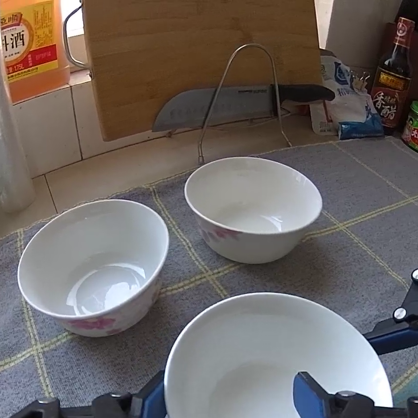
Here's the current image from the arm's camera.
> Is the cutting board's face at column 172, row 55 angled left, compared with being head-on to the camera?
no
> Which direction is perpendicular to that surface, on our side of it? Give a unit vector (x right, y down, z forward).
x=0.55, y=0.22, z=-0.80
